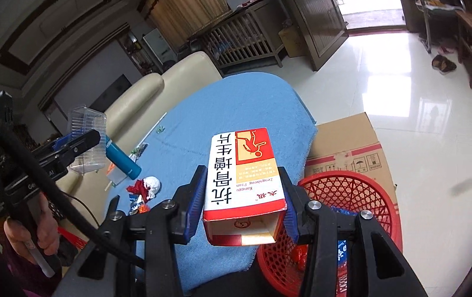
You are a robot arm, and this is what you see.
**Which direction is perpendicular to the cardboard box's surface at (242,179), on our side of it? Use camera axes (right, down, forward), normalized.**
[-0.15, -0.75, -0.65]

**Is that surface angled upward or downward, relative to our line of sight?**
upward

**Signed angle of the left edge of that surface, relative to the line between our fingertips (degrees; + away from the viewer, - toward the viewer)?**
8

